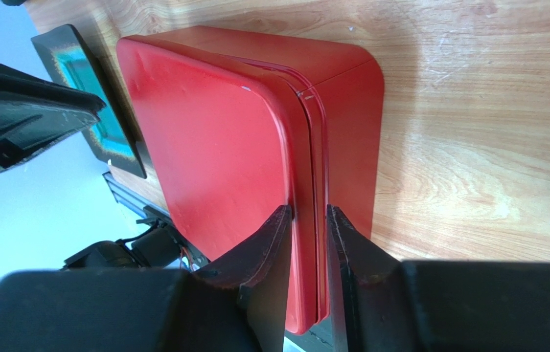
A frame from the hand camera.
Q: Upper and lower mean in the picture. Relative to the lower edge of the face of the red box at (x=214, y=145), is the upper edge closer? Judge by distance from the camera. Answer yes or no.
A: Yes
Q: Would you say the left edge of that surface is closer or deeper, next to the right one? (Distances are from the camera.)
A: Deeper
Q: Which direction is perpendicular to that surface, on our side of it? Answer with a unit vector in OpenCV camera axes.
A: [-0.75, 0.42, -0.51]
